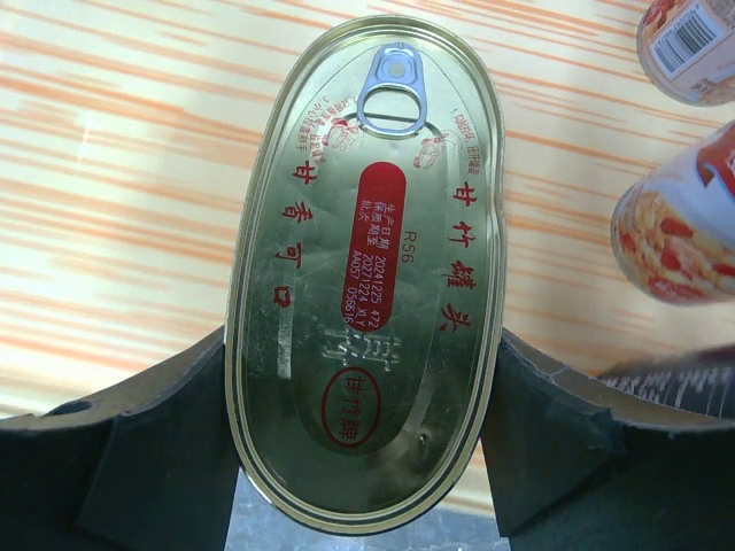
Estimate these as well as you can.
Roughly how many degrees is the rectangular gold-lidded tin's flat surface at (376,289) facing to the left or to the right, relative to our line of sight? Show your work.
Normal (right, down, forward): x=0.01, y=-0.22, z=-0.98
Result: 2 degrees to the right

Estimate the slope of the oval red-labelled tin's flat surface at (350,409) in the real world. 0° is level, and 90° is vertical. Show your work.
Normal (right, down, forward): x=0.04, y=-0.19, z=-0.98
Up: x=0.10, y=-0.17, z=-0.98
Result: 4 degrees

